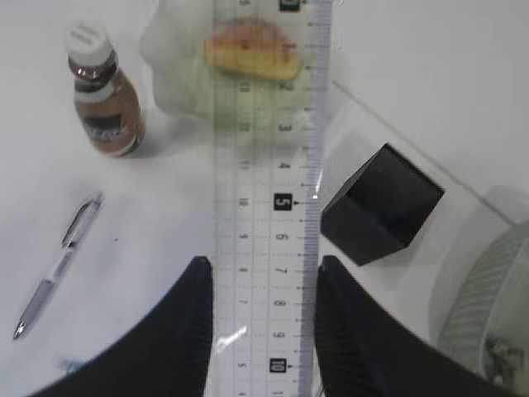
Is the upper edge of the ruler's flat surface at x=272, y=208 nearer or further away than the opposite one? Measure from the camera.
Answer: nearer
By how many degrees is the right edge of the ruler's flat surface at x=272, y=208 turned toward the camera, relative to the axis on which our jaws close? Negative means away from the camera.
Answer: 0
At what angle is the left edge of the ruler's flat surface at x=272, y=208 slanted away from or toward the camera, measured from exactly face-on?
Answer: toward by 3 degrees
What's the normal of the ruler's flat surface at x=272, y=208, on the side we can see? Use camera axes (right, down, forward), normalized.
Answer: [0.02, 0.30, -0.95]
